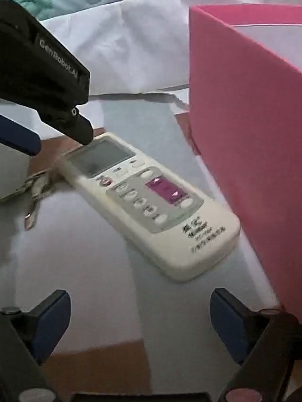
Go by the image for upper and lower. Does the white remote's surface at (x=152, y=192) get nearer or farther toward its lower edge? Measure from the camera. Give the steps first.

Normal (right, down, forward): (-0.10, -0.73, -0.68)
Result: Nearer

